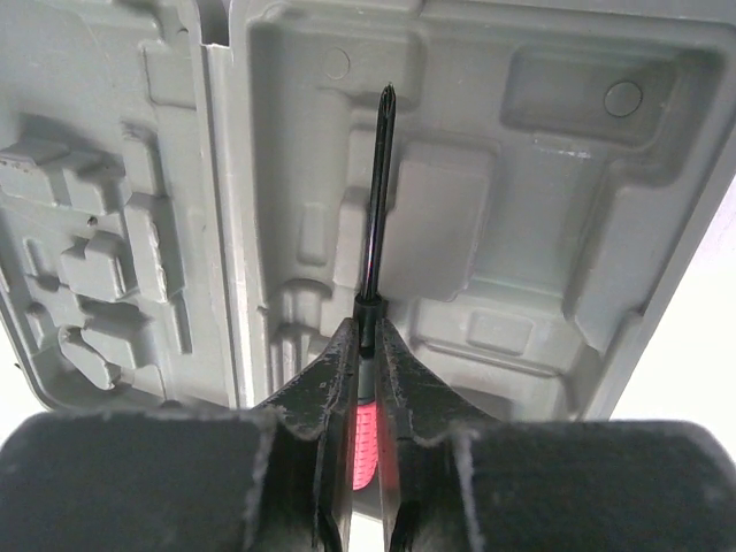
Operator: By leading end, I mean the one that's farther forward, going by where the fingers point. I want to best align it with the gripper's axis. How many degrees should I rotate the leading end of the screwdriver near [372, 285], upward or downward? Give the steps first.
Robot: Ends: upper [384, 84]; lower [360, 489]
Axis, lower to upper (right, down, forward): (0.05, -0.91, -0.41)
Fingers: (0.00, -0.78, 0.63)
Result: turn it 63 degrees downward
